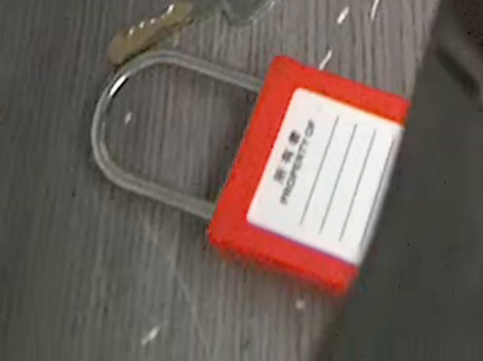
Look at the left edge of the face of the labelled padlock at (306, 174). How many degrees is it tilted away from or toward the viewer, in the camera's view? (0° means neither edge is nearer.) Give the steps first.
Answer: Normal (right, down, forward): (-0.20, -0.23, -0.95)
Result: Away from the viewer by 9 degrees.
